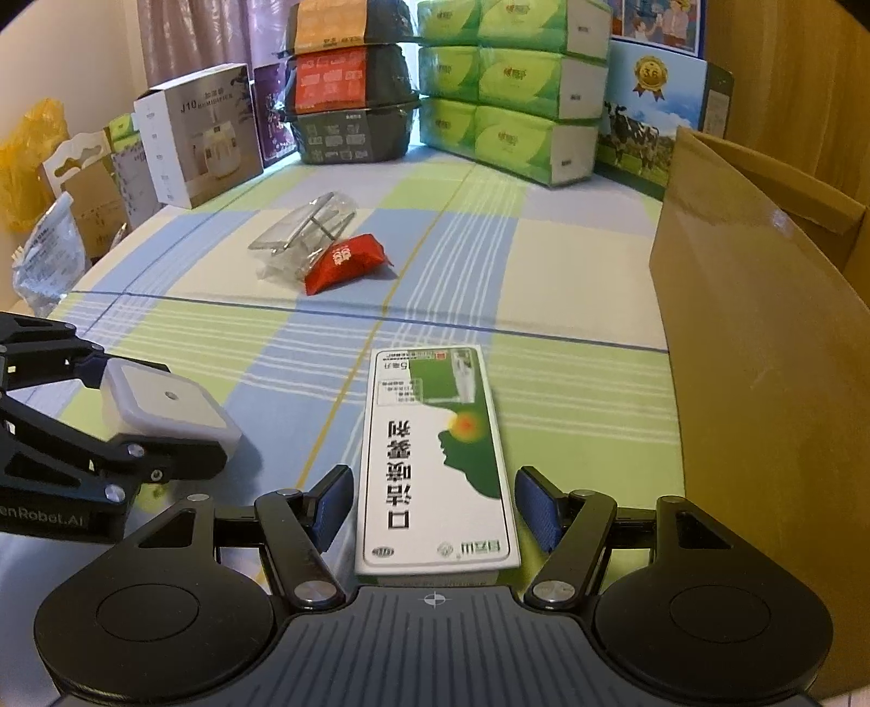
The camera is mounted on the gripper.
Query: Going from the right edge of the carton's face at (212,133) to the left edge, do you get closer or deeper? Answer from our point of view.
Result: closer
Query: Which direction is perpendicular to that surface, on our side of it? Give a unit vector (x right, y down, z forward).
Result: (0.84, 0.37, -0.40)
